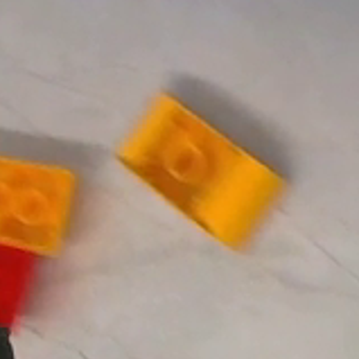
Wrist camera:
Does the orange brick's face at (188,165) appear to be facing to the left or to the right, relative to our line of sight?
to the left

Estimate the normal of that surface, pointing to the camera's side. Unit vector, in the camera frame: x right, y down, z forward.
x=-0.43, y=-0.15, z=-0.89

